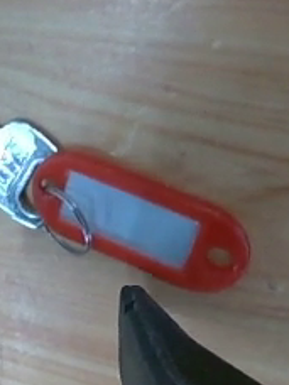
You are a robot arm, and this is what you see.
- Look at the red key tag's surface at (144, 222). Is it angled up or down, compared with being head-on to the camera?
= down
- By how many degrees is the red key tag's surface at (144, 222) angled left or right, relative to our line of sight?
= 23° left
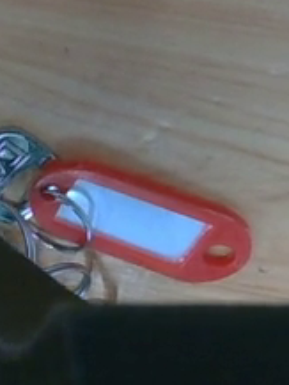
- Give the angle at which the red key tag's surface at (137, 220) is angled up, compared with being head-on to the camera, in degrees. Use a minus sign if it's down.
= -43
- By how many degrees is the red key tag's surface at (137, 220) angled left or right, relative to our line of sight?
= 0°
